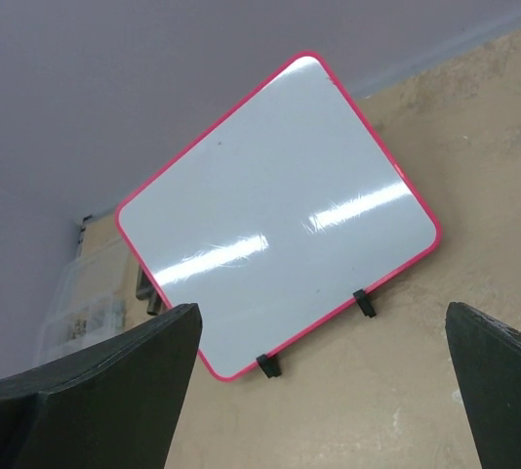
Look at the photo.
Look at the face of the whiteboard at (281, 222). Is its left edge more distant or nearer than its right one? more distant
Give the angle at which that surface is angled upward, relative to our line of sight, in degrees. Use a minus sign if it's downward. -3
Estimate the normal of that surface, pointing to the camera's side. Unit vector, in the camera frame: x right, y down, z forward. x=-0.36, y=0.08, z=-0.93
